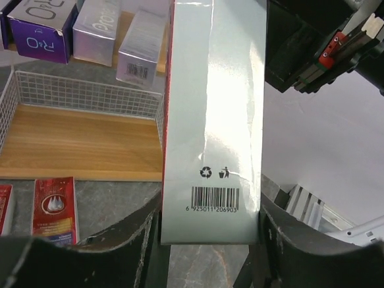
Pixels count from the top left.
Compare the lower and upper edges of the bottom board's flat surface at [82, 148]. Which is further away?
Upper.
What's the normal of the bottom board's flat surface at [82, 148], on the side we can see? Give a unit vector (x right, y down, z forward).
(0.32, -0.70, -0.64)
